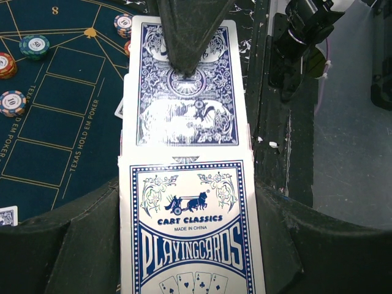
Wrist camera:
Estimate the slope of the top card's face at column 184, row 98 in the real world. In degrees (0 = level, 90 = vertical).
8 degrees.
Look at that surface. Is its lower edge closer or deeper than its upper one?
Closer.
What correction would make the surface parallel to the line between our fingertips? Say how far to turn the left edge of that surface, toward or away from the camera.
Turn it 2 degrees away from the camera.
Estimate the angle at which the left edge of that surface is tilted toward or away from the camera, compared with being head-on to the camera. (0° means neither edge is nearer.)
1 degree toward.
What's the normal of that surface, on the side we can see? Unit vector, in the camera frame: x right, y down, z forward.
[0.07, -0.30, -0.95]
